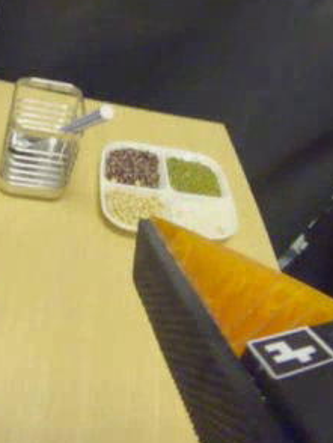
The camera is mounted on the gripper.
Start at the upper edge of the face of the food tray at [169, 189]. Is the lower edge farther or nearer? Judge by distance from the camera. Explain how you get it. Normal (right, down, forward): (0.37, -0.64, -0.67)
Result: Nearer.
